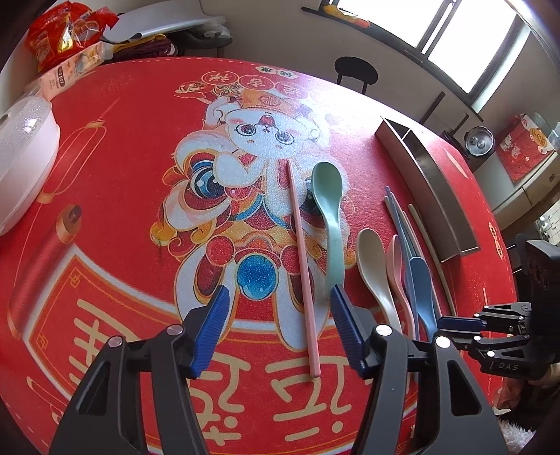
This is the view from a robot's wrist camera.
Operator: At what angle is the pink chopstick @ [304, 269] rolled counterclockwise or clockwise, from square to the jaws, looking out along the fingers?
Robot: CCW by 6°
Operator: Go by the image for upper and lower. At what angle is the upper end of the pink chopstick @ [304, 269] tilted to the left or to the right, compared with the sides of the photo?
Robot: left by 7°
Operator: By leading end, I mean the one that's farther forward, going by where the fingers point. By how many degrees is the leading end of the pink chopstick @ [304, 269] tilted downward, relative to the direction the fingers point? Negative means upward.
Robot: -47
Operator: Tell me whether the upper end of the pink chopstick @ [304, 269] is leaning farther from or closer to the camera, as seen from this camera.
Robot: farther
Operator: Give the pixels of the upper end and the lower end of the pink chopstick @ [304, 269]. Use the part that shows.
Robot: [288, 160] and [315, 377]
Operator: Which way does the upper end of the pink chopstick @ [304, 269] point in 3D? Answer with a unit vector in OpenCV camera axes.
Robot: x=-0.08, y=-0.87, z=0.49
